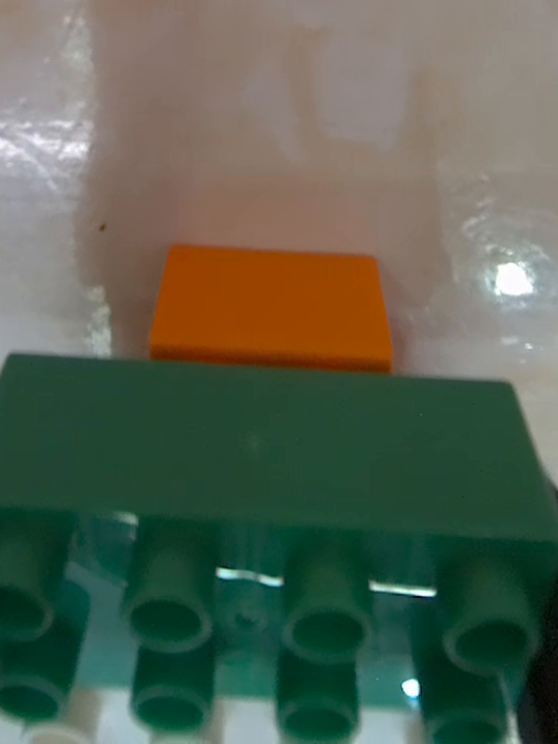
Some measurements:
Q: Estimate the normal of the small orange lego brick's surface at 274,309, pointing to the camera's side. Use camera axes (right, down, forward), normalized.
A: (0.08, -0.56, -0.82)
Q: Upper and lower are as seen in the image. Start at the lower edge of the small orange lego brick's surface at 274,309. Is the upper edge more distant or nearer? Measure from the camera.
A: More distant.
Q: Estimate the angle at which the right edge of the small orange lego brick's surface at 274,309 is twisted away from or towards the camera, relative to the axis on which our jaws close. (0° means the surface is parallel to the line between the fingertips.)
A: 2 deg away.
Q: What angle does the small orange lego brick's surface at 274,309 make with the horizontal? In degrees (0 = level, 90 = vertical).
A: 79 deg.
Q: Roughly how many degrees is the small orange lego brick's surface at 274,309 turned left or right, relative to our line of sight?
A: 5 deg right.
